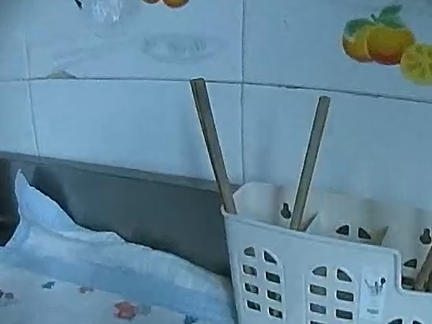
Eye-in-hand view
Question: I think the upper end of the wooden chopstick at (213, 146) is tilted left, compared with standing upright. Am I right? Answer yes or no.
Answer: yes

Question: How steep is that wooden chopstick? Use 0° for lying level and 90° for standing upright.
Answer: 77°

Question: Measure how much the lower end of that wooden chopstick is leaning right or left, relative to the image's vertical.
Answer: right by 15°

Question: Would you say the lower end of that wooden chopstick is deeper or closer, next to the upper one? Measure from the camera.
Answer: deeper

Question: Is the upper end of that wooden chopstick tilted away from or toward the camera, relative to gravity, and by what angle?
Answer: away by 6°

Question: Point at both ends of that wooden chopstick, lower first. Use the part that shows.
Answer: (232, 215) and (196, 78)

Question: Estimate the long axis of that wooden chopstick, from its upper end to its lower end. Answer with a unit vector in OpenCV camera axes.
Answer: x=0.26, y=0.94, z=0.23

